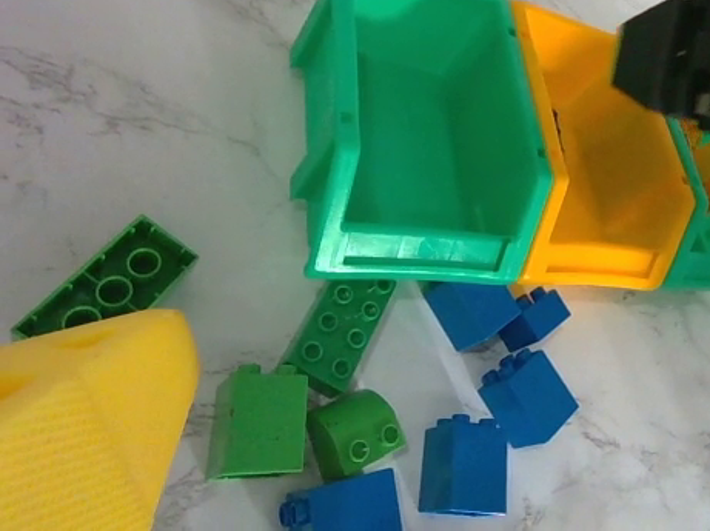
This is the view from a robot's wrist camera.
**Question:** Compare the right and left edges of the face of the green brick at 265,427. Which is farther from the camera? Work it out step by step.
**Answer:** Normal (right, down, forward): (0.38, -0.31, -0.87)
Result: the right edge

